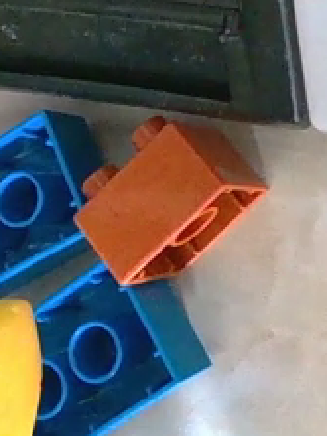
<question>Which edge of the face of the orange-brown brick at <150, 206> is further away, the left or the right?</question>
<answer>The left edge</answer>
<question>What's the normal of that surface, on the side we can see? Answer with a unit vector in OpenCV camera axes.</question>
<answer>(-0.41, 0.02, -0.91)</answer>
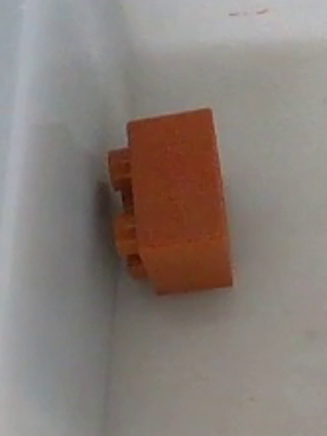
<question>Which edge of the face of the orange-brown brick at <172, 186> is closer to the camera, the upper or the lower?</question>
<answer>The lower edge</answer>
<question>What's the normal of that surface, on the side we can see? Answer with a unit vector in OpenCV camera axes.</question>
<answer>(-0.05, -0.42, -0.90)</answer>
